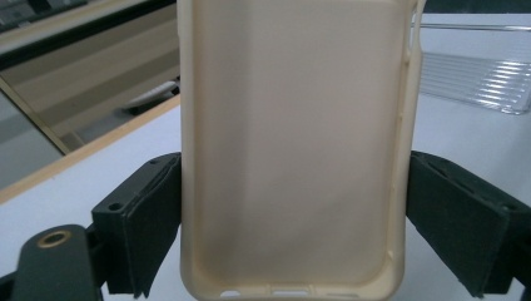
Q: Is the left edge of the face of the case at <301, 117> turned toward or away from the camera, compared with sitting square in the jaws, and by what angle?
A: 0 degrees.
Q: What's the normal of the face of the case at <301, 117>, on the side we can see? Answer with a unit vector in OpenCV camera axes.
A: (-0.01, 0.09, -1.00)
